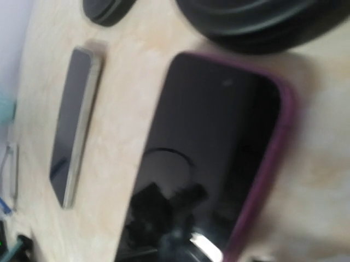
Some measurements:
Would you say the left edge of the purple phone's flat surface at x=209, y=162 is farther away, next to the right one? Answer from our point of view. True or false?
True.
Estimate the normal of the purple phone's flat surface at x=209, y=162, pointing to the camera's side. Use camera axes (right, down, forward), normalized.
x=-0.78, y=-0.11, z=-0.62
